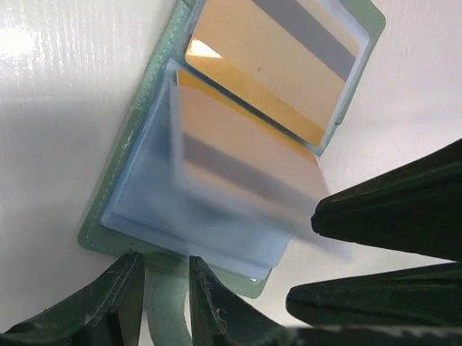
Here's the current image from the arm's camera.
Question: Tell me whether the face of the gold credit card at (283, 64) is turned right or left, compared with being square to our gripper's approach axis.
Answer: Right.

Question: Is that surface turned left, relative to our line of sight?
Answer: No.

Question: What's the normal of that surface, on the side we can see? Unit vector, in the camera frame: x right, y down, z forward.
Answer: (0.58, 0.14, -0.80)

